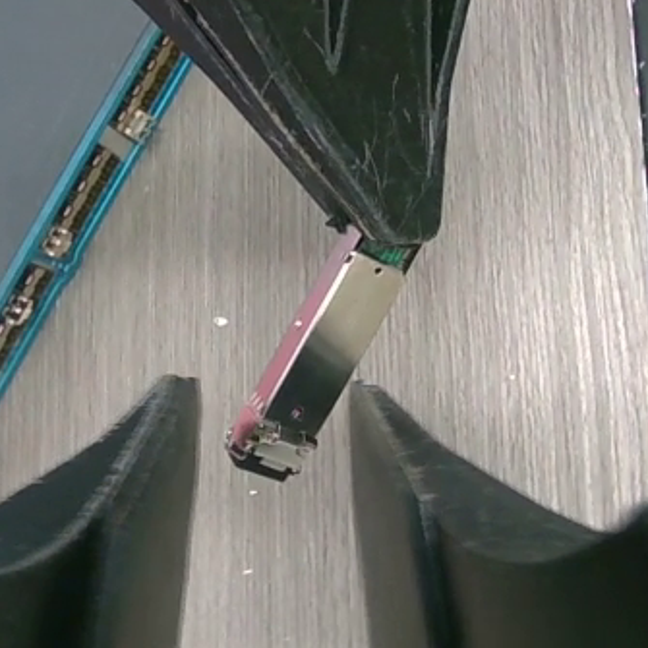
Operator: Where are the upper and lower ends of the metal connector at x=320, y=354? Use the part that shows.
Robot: x=387, y=236 and x=252, y=474
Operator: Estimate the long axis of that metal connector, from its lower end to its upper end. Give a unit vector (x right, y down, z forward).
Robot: [0.49, -0.87, -0.09]
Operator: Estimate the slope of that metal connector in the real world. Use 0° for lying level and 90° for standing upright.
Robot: 5°
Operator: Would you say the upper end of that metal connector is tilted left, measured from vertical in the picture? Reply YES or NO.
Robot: NO
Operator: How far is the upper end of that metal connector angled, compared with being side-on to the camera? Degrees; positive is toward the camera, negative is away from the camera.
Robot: 7
